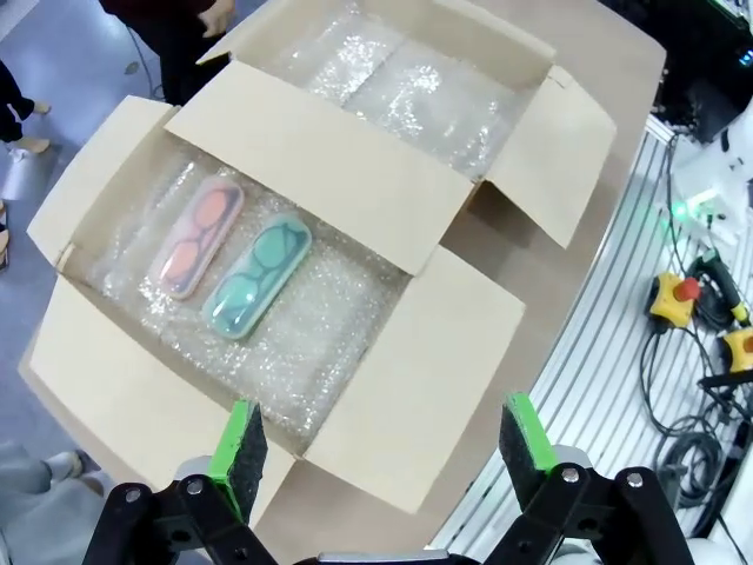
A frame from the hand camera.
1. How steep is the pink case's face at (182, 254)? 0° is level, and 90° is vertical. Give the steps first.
Normal (right, down, forward): x=0.01, y=-0.23, z=-0.97
Up: x=0.05, y=-0.25, z=-0.97
Result: 2°
